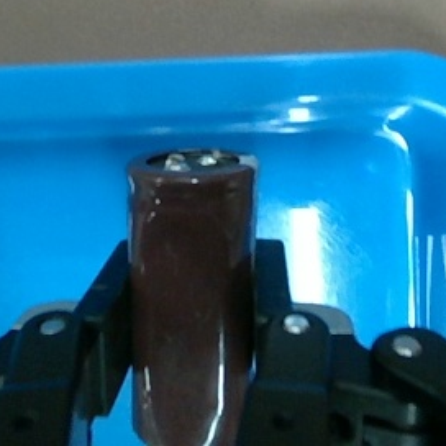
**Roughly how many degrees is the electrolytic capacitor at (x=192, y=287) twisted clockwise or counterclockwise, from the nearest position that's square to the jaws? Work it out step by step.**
Ends: upper (x=197, y=149); lower (x=187, y=445)
Axis, lower to upper (right, down, forward): [0.03, -0.97, -0.25]
Fingers: [0.02, -0.33, 0.94]
Result: 3° clockwise

